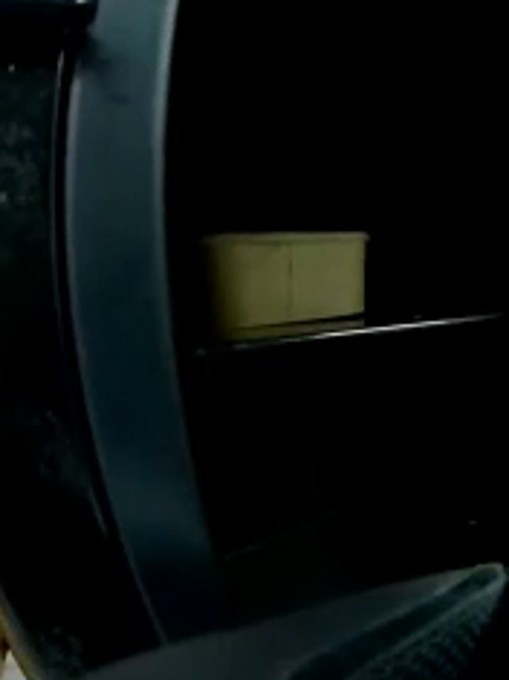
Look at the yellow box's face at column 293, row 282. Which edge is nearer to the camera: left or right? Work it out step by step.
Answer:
Normal (right, down, forward): x=0.32, y=0.17, z=-0.93
Result: the left edge
